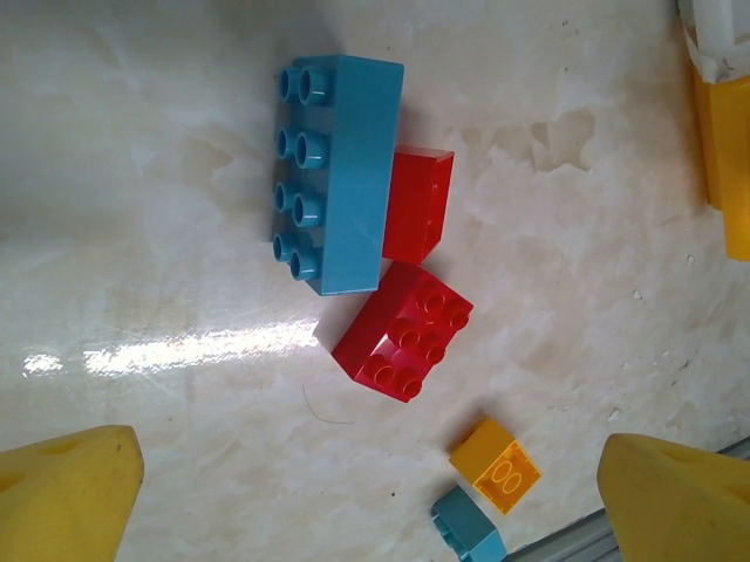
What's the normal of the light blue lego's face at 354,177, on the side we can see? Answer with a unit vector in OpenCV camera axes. [0.46, 0.36, -0.81]
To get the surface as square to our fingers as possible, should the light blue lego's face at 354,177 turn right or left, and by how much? turn it 27° left
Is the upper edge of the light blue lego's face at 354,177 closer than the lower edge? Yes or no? yes
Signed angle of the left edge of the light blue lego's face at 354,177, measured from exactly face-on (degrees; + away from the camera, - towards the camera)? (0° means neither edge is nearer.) -25
